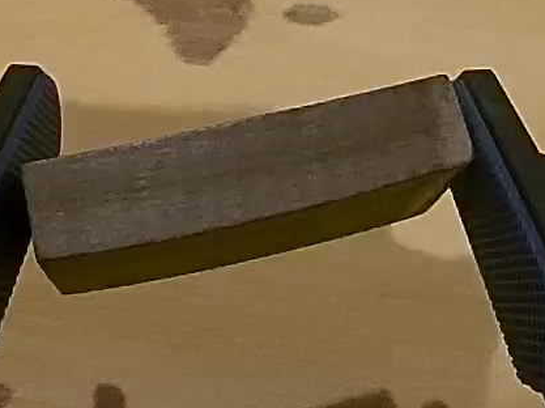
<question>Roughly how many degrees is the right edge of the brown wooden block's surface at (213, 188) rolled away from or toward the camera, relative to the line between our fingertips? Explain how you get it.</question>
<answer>Normal (right, down, forward): [0.08, -0.20, -0.98]
Line between the fingertips: [1.00, -0.01, 0.04]
Result: 2° away</answer>
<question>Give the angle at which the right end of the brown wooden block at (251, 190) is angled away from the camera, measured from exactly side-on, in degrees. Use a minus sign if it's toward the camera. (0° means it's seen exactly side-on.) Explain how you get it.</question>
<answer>Ends: right (466, 126); left (32, 238)
Axis, left to right (right, down, forward): [0.96, -0.26, 0.14]
Result: 7</answer>
